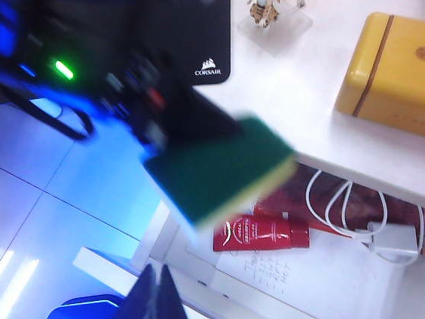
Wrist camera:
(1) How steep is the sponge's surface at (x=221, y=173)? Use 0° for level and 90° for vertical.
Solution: 17°
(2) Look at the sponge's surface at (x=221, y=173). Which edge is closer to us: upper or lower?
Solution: Lower
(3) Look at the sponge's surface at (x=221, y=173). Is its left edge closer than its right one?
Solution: Yes
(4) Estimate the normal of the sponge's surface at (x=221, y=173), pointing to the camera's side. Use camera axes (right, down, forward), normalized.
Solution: [0.12, -0.51, -0.85]
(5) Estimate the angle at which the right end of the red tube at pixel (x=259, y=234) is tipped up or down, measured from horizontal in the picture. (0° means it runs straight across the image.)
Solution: Up by 3°
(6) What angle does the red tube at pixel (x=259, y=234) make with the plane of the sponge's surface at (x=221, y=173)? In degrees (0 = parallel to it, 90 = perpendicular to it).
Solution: 21°
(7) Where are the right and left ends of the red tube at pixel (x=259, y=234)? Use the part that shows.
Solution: (x=309, y=231) and (x=212, y=236)
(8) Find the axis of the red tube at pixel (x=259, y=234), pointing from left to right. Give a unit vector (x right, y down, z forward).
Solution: [0.97, -0.12, -0.22]
